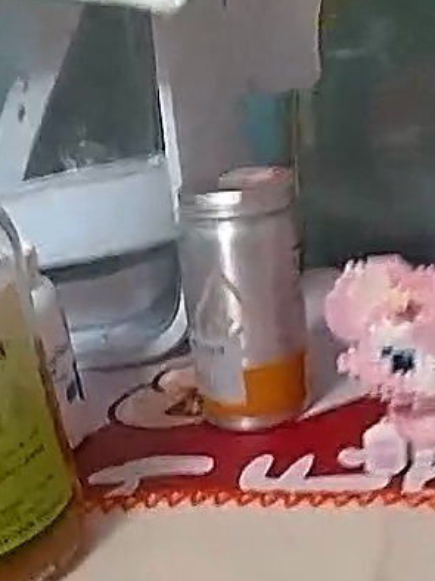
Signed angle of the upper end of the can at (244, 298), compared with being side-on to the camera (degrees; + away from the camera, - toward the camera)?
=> -16
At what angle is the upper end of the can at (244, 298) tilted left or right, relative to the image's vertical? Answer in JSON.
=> {"direction": "left", "degrees": 5}
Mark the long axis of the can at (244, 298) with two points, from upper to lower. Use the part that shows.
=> (234, 168) and (256, 429)
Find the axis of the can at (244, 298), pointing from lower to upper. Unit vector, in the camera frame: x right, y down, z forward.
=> [-0.12, -0.96, -0.26]
